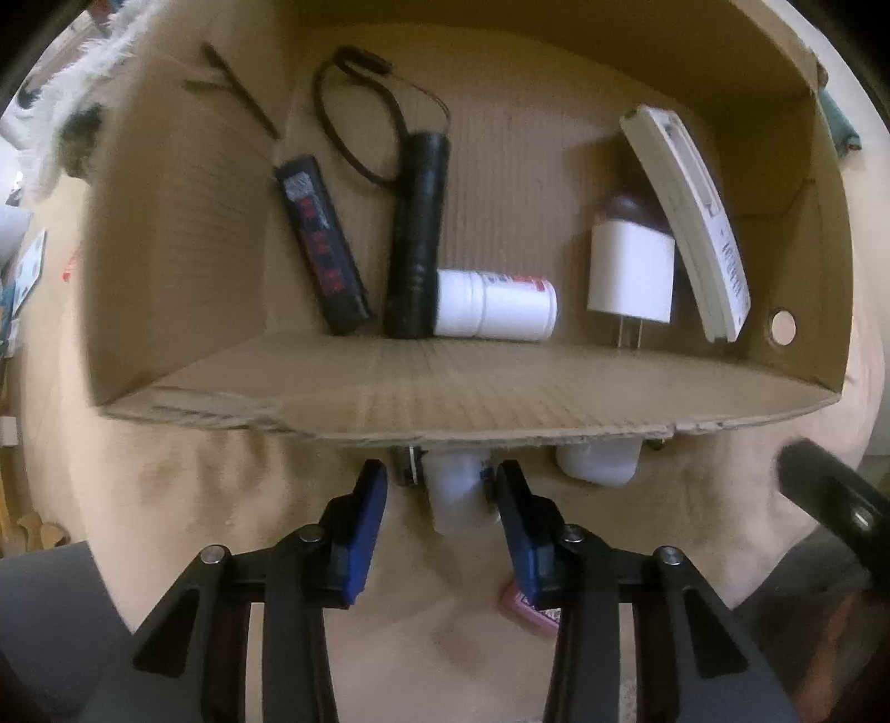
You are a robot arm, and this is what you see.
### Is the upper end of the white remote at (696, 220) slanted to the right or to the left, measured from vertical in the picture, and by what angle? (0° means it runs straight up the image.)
To the left by 17°

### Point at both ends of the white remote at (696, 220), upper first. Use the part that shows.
(647, 103) and (722, 343)

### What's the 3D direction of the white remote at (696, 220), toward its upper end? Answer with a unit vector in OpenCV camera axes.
x=-0.32, y=-0.94, z=-0.16

